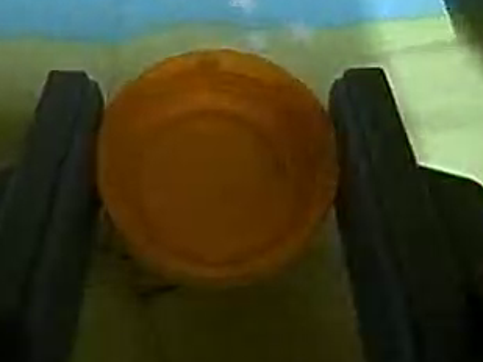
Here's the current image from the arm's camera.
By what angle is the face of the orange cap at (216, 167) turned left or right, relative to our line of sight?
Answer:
right by 4 degrees
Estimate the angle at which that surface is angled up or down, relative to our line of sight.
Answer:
up by 8 degrees
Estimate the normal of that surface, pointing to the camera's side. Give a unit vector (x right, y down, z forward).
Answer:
x=0.10, y=-0.13, z=-0.99
